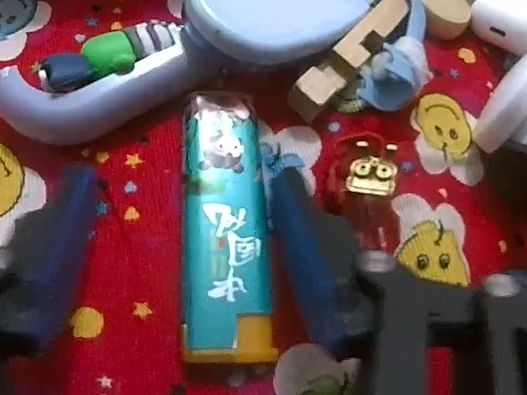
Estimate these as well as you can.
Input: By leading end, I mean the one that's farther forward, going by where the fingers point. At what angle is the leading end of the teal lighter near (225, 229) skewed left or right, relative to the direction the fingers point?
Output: 1 degree left.
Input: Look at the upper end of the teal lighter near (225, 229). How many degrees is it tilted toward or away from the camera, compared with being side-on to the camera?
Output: 20 degrees away.
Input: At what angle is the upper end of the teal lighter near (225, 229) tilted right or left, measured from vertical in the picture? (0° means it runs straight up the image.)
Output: 4 degrees left.
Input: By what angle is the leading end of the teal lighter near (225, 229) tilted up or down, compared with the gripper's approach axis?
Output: 35 degrees up.
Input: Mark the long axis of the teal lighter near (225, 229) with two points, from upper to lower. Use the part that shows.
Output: (214, 92) and (232, 364)
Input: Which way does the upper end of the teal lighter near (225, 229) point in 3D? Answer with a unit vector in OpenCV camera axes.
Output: (-0.12, -0.92, 0.37)
